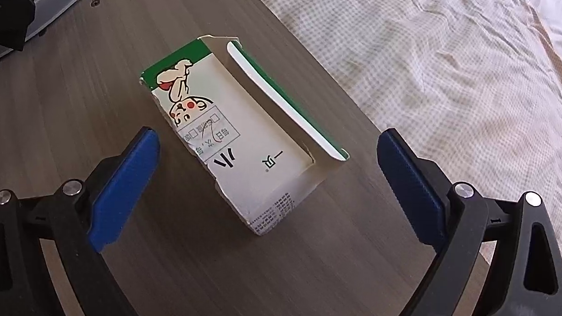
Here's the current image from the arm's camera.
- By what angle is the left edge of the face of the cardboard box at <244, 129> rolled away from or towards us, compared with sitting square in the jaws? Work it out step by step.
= Normal (right, down, forward): (0.11, -0.21, -0.97)
Line between the fingertips: (1.00, -0.01, 0.04)
Result: 4° towards
